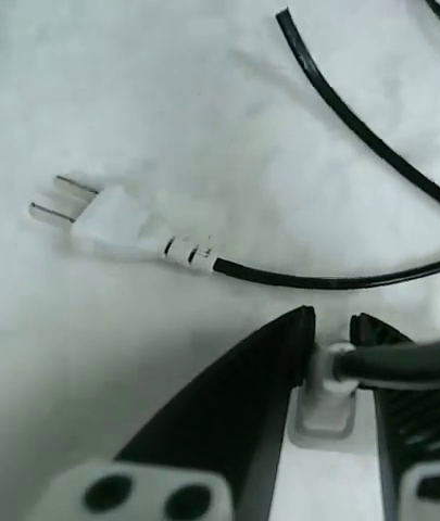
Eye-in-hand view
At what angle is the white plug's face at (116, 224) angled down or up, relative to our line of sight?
25° up
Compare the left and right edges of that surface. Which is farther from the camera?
right
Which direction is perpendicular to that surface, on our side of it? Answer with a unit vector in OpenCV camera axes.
[0.30, -0.36, -0.88]
